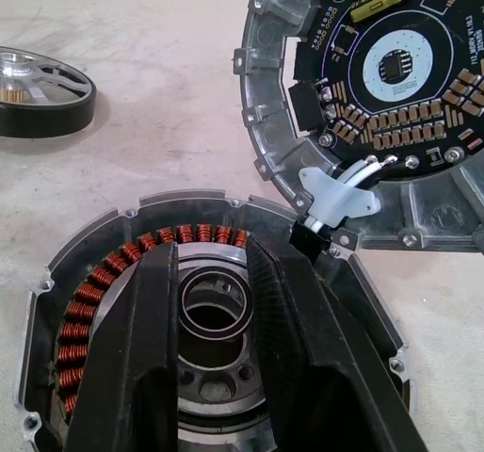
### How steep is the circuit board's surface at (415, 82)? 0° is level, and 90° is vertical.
76 degrees

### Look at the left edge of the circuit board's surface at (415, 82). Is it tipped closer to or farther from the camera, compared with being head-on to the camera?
farther

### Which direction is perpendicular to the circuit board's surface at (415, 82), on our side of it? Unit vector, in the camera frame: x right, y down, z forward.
[-0.62, 0.27, -0.74]

